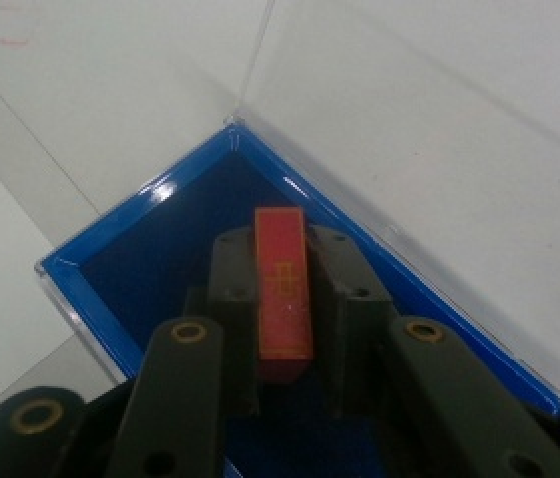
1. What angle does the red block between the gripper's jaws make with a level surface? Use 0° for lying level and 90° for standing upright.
5 deg.
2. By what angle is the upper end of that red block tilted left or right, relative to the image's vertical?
Left by 4 deg.
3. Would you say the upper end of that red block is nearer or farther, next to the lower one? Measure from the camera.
Farther.
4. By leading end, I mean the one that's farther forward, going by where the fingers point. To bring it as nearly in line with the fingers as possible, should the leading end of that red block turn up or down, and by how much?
Turn it down by 42 deg.
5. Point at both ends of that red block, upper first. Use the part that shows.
column 277, row 207 and column 289, row 383
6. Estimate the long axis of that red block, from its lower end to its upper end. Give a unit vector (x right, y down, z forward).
[-0.06, -0.87, 0.50]
